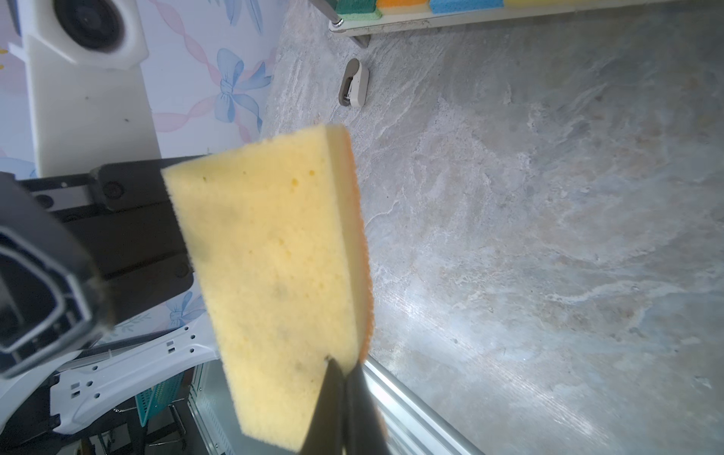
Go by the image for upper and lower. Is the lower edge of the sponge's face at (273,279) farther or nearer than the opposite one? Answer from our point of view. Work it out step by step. Normal (right, down, forward): (-0.24, 0.26, -0.94)
Result: farther
